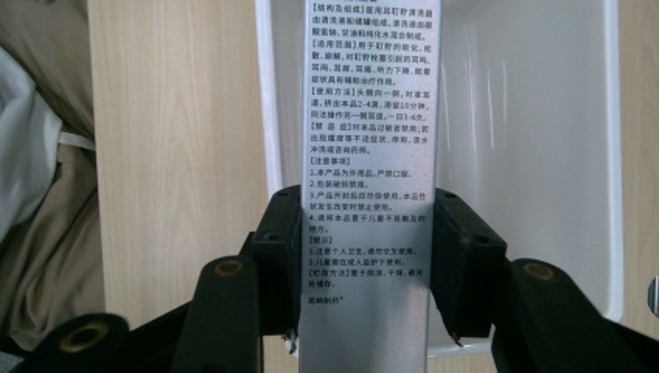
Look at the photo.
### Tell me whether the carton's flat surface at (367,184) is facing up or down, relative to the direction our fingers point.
up

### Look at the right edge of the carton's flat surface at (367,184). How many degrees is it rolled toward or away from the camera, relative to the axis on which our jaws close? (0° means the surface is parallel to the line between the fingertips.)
away from the camera by 3°

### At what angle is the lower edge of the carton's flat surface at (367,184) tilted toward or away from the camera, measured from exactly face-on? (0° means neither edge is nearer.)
away from the camera by 3°

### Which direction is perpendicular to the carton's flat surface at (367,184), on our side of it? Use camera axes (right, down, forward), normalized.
x=0.06, y=0.06, z=-1.00

